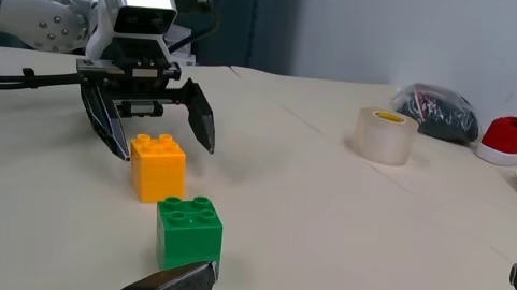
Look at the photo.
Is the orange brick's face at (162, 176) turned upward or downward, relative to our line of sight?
Downward.
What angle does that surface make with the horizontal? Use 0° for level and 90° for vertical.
87°.
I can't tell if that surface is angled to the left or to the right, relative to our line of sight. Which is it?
To the right.
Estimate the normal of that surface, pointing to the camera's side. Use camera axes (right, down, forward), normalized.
[0.38, 0.32, -0.87]
